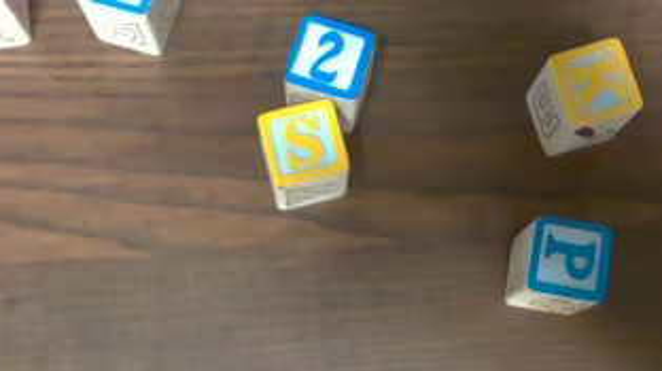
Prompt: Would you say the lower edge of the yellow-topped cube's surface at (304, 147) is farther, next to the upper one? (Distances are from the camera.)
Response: no

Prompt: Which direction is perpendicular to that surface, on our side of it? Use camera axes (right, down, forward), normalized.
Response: (0.01, -0.27, -0.96)

